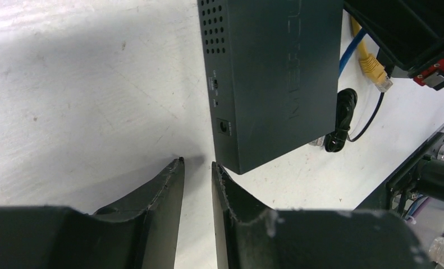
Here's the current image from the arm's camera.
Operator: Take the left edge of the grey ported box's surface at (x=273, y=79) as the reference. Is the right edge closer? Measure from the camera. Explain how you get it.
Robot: Normal (right, down, forward): (0.58, 0.24, -0.78)
Result: No.
